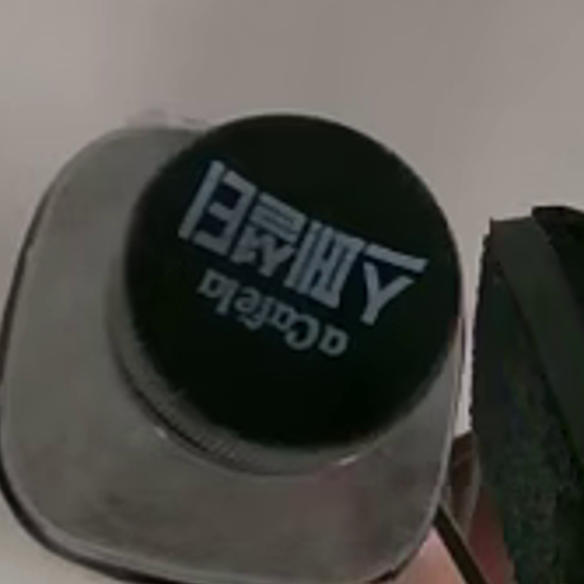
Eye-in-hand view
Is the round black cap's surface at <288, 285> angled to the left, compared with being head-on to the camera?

no

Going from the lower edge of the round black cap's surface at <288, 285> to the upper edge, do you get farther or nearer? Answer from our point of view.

farther

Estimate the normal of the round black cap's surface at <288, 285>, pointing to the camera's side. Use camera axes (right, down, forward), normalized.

(0.16, -0.16, -0.97)

